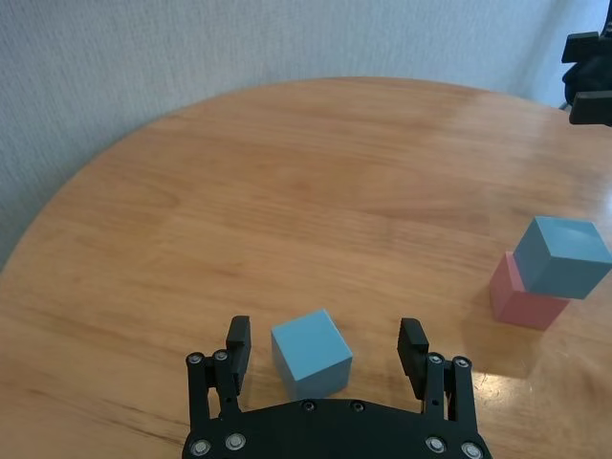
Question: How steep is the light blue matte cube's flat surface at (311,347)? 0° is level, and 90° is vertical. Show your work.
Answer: Normal (right, down, forward): [0.03, -0.75, -0.67]
Up: [0.02, -0.75, -0.67]
Result: 0°.

